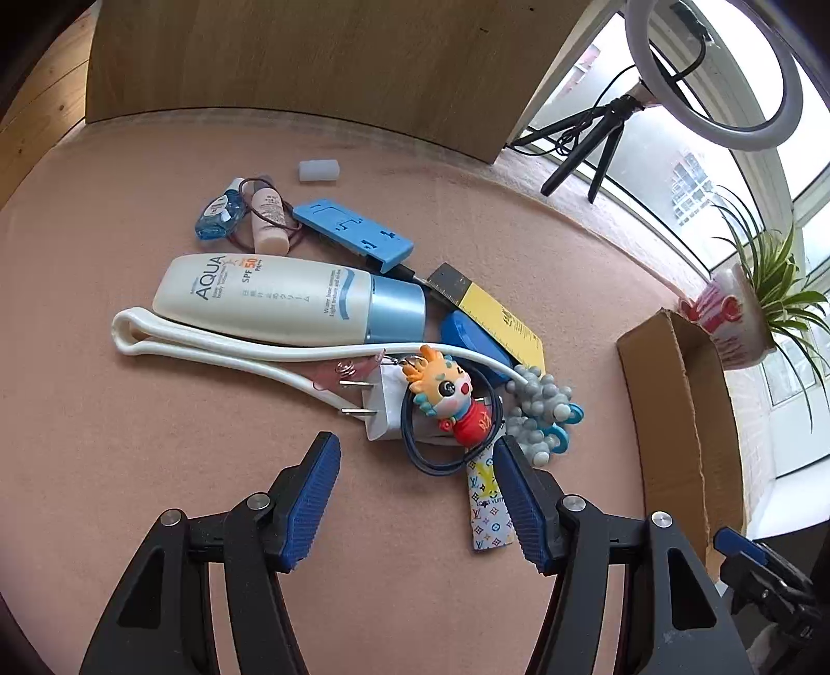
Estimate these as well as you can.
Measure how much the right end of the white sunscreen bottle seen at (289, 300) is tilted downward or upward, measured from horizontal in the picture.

8 degrees down.

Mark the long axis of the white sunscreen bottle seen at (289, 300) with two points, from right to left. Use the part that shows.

(426, 321) and (154, 285)

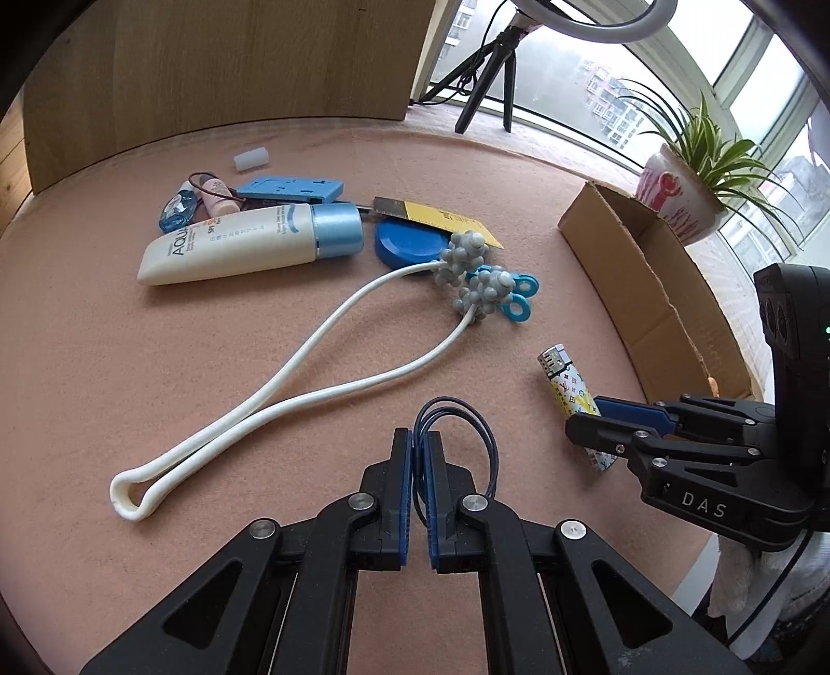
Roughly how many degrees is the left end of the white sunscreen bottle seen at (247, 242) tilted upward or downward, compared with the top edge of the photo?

10 degrees down.

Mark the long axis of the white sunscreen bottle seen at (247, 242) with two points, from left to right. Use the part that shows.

(135, 268) and (362, 229)

